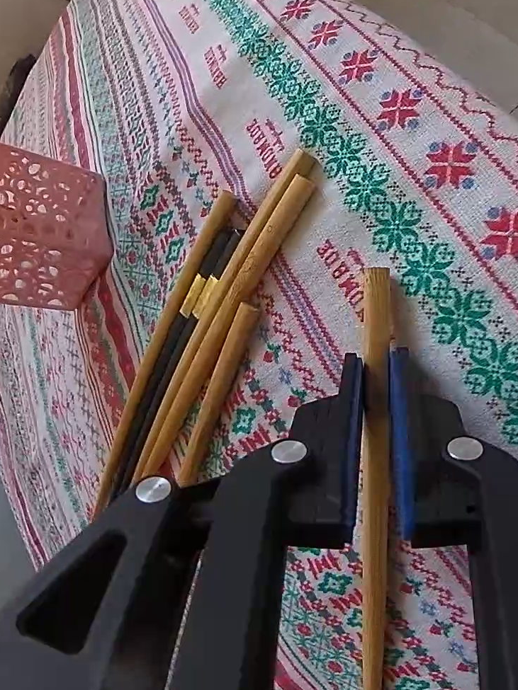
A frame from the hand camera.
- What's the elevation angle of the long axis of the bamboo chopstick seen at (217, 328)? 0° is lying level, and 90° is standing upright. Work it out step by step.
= Ends: upper (304, 177); lower (143, 484)
Axis, lower to upper (right, down, forward): [0.46, -0.77, -0.44]
Up: [-0.69, 0.01, -0.72]
Result: 0 deg
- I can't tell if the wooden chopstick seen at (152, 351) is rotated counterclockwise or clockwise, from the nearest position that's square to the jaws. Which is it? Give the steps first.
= Ends: upper (229, 192); lower (95, 516)
Axis, lower to upper (right, down, forward): [0.45, -0.79, -0.42]
Fingers: [0.25, -0.43, 0.87]
Result: CW
